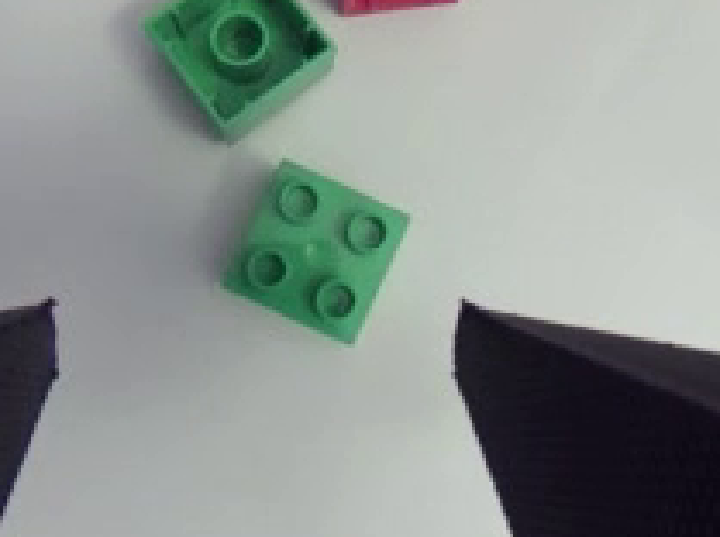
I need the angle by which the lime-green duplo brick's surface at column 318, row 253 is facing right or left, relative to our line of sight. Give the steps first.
Normal (right, down, forward): [0.08, 0.00, -1.00]
Result: right by 2°
